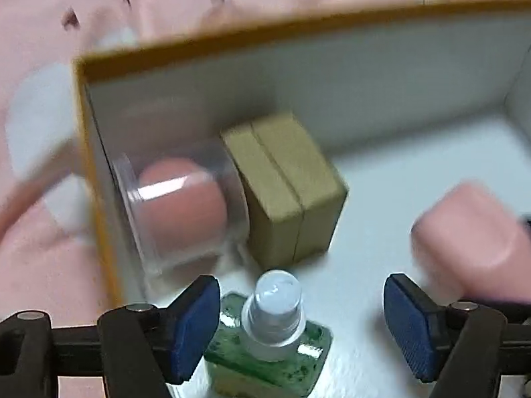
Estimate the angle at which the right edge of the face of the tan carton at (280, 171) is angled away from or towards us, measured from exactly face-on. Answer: 7 deg away
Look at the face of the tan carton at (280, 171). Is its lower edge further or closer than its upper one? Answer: Closer
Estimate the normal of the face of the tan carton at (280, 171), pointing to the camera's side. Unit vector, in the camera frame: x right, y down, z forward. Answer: [0.07, -0.53, -0.85]
